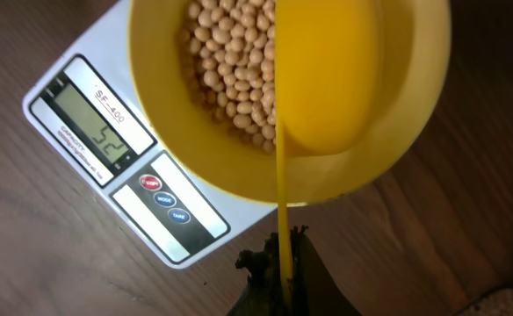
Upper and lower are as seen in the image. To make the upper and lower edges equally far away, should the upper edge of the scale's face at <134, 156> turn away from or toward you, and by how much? turn it 20° away from me
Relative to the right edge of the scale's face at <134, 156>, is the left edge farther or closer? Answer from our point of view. farther
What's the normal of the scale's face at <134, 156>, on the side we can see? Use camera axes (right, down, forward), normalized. [-0.16, 0.29, -0.94]
